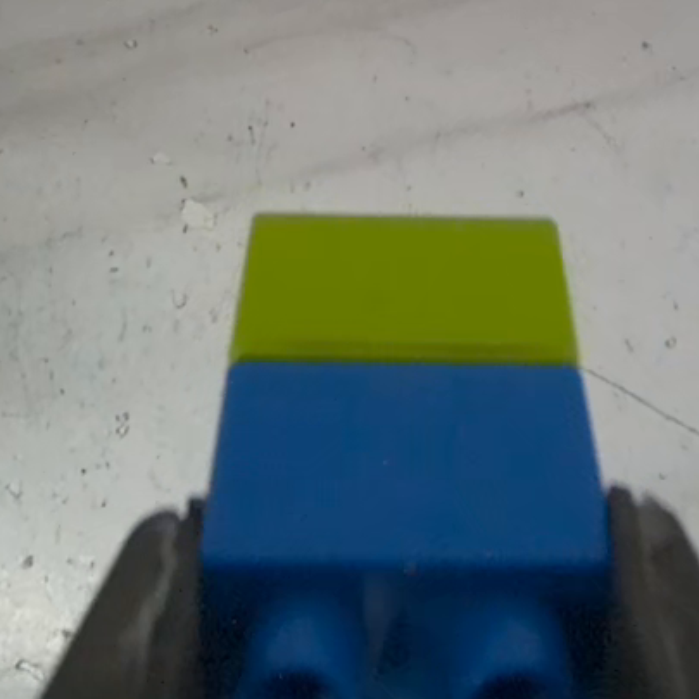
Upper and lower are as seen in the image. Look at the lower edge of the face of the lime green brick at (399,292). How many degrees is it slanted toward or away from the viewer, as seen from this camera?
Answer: 49 degrees toward the viewer.
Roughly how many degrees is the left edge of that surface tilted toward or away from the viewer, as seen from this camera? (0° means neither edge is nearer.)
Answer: 1 degree away from the viewer.
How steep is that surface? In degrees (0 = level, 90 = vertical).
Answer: 54 degrees.
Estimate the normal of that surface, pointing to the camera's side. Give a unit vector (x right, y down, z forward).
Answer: (-0.03, -0.72, -0.69)
